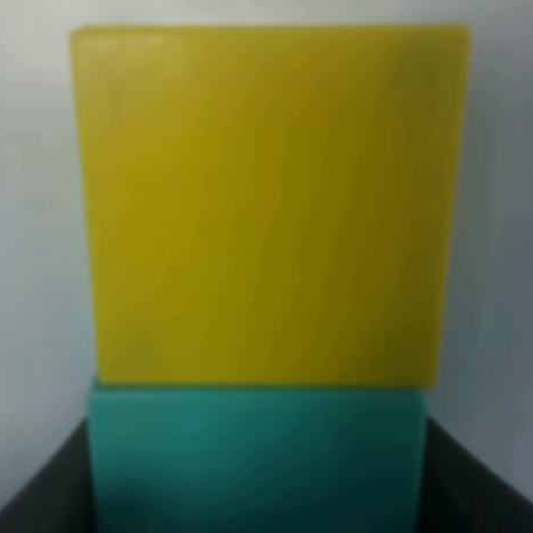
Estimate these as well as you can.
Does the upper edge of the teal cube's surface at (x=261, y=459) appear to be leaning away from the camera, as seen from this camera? Nope
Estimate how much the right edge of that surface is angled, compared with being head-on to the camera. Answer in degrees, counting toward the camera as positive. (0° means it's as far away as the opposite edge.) -3
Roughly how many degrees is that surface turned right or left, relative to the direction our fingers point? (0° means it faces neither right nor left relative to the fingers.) 2° left
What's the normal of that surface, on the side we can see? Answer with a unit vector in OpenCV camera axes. x=0.06, y=0.33, z=-0.94
